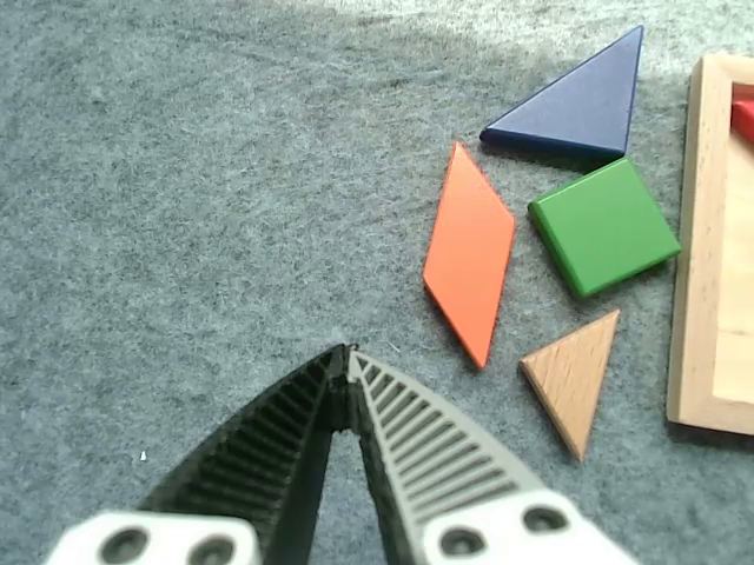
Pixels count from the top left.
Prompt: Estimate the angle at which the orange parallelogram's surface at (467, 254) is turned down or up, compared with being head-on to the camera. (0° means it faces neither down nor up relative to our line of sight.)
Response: 12° up

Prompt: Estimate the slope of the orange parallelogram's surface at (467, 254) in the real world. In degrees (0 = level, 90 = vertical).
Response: 1°

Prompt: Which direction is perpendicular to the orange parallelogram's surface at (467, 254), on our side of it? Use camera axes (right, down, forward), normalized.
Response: x=-0.09, y=-0.15, z=-0.98

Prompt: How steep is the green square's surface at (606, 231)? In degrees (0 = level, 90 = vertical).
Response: 0°

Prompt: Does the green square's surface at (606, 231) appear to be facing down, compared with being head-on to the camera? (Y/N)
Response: N

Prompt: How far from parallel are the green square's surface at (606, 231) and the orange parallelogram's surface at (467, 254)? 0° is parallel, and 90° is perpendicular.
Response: 1°

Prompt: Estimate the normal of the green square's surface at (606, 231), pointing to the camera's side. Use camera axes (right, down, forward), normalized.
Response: x=-0.07, y=-0.15, z=-0.99

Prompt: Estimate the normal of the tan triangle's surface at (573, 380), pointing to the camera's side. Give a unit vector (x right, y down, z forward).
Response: x=-0.06, y=-0.15, z=-0.99

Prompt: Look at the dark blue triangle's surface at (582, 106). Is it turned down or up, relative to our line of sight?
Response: up

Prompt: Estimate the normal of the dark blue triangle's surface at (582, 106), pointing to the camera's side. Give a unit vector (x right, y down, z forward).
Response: x=-0.07, y=-0.15, z=-0.99

